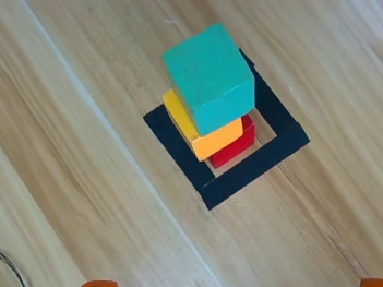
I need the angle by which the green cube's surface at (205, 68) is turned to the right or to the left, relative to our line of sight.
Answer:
left by 7°
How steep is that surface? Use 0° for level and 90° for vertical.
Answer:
1°
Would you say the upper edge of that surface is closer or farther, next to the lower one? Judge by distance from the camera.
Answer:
farther
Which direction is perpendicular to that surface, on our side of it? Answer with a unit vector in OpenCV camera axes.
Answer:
x=-0.13, y=-0.35, z=-0.93
